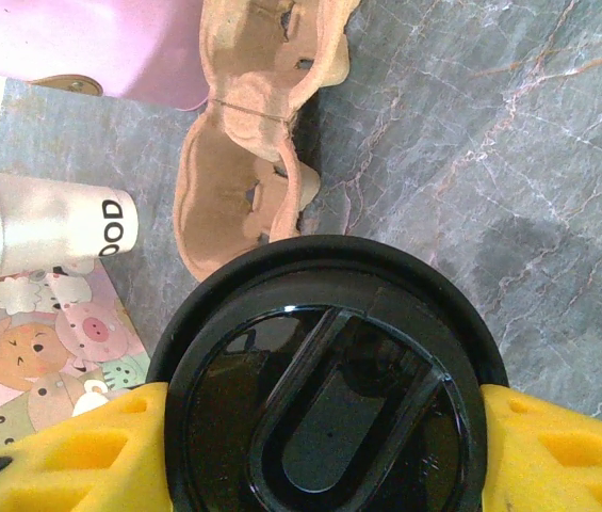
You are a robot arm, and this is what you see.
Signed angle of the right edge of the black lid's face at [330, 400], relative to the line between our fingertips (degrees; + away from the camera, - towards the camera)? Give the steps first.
Normal (right, down, forward): (-0.13, 0.05, -0.99)
Line between the fingertips: (1.00, 0.00, -0.07)
Result: -3

